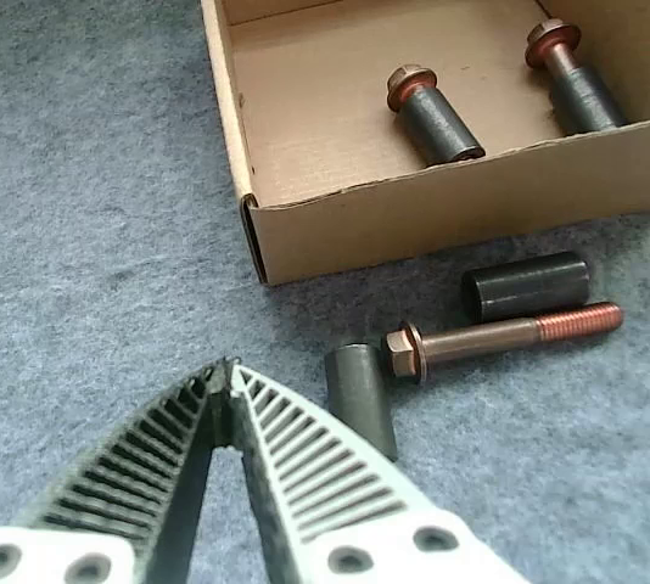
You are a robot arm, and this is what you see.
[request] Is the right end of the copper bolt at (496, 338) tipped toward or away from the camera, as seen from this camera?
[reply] away
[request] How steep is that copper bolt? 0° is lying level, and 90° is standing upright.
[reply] 7°
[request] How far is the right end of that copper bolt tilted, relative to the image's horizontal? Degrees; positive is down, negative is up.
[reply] -11
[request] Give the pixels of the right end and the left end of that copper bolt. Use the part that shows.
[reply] (622, 314) and (387, 358)
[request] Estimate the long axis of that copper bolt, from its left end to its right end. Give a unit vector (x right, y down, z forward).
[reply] x=0.97, y=-0.18, z=0.16
